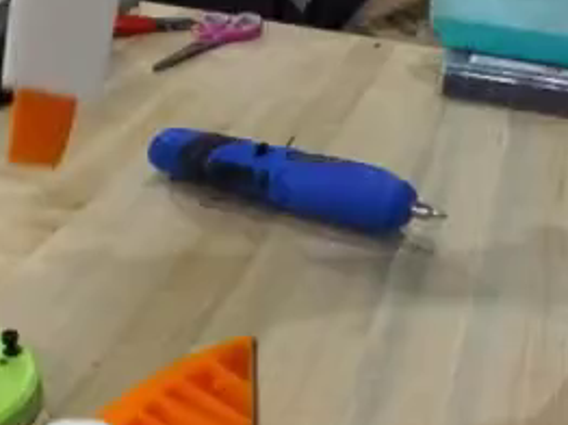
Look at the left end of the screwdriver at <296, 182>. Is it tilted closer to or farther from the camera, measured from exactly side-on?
Farther

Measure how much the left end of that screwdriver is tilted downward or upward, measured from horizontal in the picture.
Up by 15°

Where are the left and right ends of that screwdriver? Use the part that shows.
<149, 144> and <443, 221>

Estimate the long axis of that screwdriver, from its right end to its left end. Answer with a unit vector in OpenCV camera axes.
x=-0.90, y=-0.25, z=0.35

